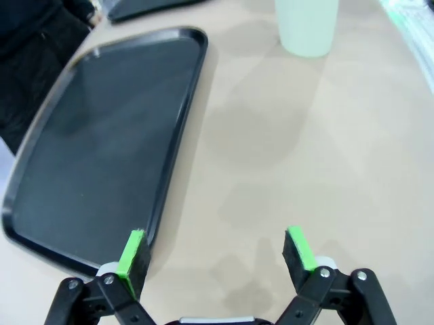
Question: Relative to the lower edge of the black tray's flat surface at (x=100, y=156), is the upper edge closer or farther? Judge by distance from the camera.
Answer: Farther.

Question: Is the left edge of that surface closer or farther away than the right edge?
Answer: Farther away.

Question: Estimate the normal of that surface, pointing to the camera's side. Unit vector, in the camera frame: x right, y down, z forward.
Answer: x=-0.21, y=-0.46, z=-0.86

